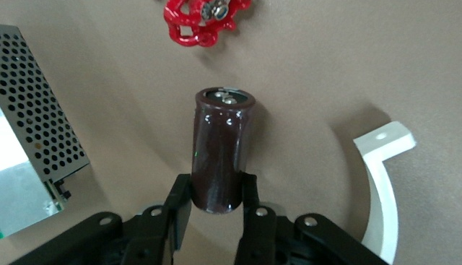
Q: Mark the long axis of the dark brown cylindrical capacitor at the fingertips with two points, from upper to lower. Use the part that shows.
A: (228, 88) and (213, 213)
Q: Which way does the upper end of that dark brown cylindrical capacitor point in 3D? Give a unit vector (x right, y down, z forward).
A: (0.12, -0.95, -0.29)
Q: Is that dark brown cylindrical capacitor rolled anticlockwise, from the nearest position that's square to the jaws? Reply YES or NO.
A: NO
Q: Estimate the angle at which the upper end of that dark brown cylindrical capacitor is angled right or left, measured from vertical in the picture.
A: right by 7 degrees
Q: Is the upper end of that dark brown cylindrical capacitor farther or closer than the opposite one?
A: closer
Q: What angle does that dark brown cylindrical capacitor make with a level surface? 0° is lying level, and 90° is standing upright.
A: 1 degree
